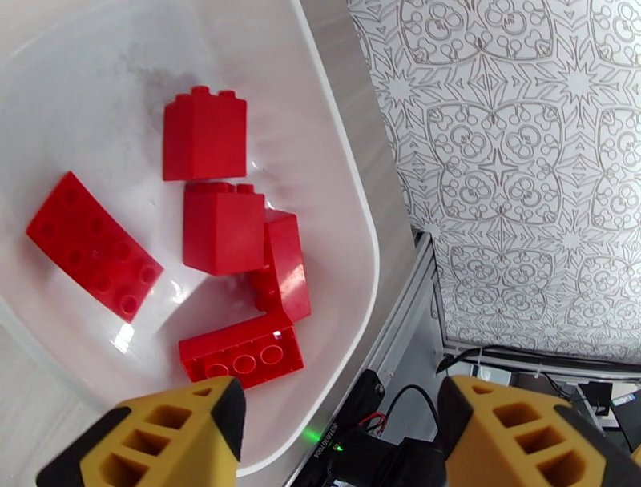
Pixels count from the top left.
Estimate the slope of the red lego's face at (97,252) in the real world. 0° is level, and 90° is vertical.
2 degrees
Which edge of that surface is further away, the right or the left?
Right
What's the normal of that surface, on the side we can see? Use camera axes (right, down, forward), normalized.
[0.80, 0.09, -0.59]
